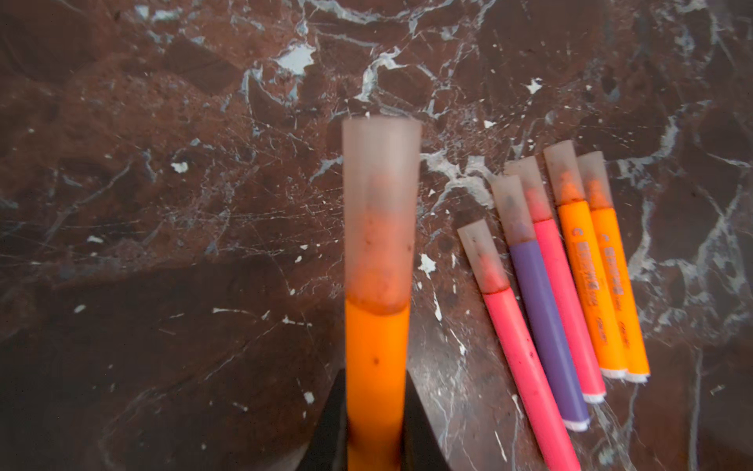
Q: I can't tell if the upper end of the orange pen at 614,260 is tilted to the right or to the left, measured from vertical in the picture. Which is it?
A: To the left.
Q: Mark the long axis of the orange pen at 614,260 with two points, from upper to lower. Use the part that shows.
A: 589,153 and 642,383
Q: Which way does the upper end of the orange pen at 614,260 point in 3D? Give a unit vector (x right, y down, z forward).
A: x=-0.13, y=-0.98, z=0.12
